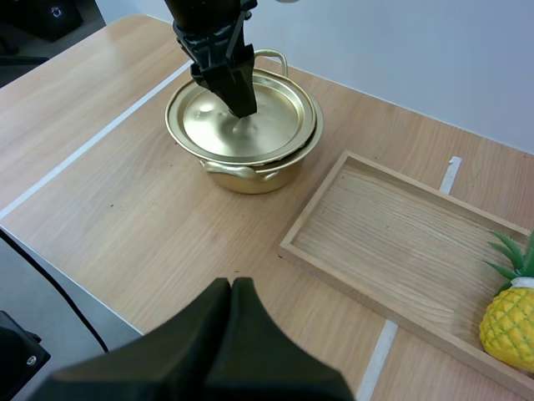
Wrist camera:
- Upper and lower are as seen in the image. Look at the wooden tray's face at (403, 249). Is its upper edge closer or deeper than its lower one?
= Deeper
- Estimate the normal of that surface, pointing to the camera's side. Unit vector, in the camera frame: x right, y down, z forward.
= [-0.01, -0.56, -0.83]
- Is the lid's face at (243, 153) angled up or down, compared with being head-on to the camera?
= Up
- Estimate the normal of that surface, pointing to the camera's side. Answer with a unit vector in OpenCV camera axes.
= [0.02, -0.56, -0.83]
